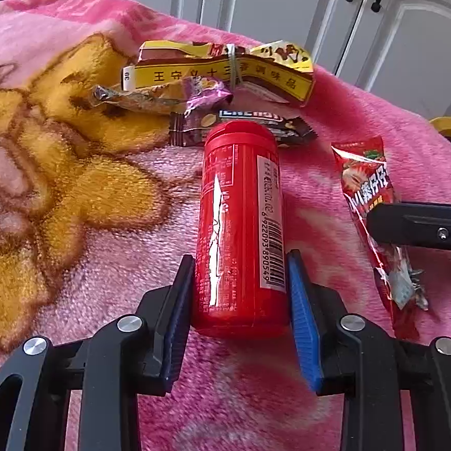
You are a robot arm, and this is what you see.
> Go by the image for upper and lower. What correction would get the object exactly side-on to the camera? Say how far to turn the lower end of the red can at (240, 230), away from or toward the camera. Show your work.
Ends: lower (243, 339); upper (237, 120)
Axis, upper to lower (right, down, forward): [0.00, 0.88, -0.48]
Result: turn it 32 degrees away from the camera
